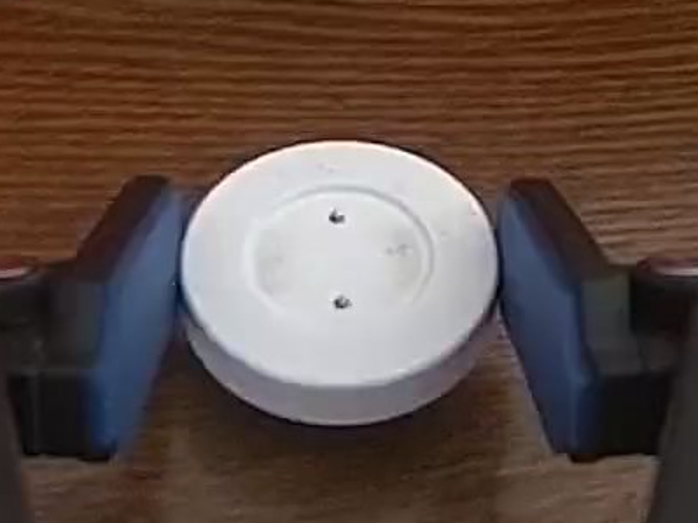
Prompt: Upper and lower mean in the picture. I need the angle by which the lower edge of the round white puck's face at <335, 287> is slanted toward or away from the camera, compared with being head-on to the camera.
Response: 26 deg toward

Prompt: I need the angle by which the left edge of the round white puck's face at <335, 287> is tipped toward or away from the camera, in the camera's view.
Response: 2 deg away

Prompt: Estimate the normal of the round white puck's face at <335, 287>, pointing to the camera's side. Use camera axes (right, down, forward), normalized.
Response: [-0.02, -0.46, -0.89]

